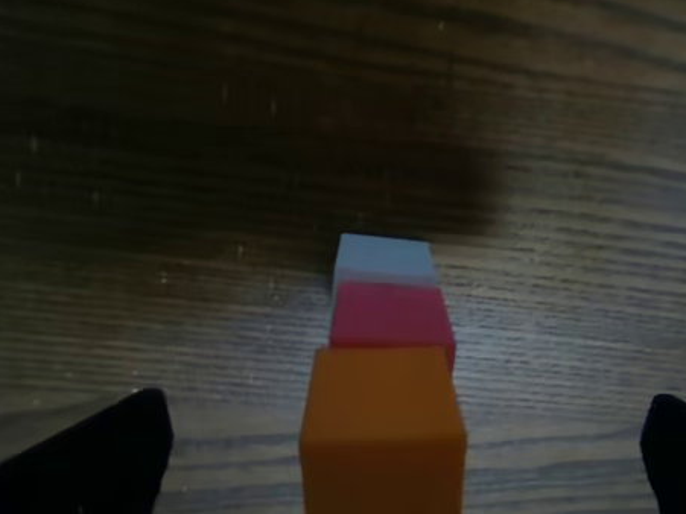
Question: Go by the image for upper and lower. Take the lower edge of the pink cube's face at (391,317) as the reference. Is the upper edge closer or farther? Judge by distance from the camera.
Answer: Farther

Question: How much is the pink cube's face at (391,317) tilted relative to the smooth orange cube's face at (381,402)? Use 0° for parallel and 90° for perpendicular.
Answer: 5°

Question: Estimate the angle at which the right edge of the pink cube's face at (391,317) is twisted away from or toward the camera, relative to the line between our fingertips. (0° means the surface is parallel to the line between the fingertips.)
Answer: Away from the camera by 5°

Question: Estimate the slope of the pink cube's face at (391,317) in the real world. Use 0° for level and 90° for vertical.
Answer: 83°

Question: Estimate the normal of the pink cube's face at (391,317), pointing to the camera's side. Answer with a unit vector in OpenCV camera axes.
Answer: [0.02, -0.89, -0.45]

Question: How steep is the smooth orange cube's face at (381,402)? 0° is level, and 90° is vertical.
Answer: 80°

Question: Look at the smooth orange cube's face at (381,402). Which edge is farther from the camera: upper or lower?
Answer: The upper edge

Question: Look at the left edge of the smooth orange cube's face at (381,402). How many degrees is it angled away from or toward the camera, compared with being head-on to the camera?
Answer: 0°

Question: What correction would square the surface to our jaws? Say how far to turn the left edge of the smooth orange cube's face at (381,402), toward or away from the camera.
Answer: Turn it away from the camera by 2°

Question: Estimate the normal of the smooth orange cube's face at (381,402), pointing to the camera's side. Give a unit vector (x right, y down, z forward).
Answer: [-0.04, -0.87, -0.50]

